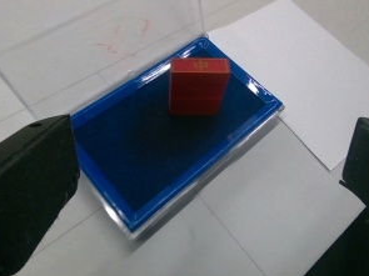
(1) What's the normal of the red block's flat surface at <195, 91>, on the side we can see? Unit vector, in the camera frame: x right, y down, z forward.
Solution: (0.03, 0.88, -0.47)
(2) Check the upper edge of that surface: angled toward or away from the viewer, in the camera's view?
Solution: toward
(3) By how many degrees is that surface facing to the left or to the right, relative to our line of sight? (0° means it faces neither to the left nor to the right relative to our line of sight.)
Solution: 4 degrees right
